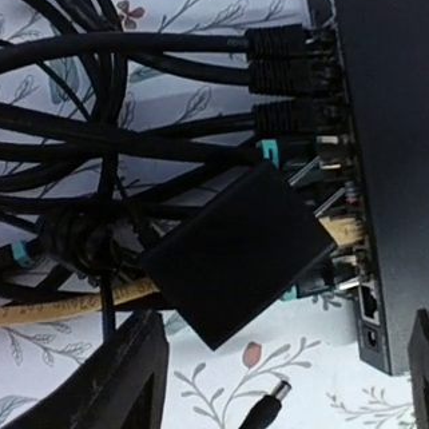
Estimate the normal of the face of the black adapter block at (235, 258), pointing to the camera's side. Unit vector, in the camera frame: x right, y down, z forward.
(0.12, -0.01, -0.99)
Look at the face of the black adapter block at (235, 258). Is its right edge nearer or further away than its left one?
further away
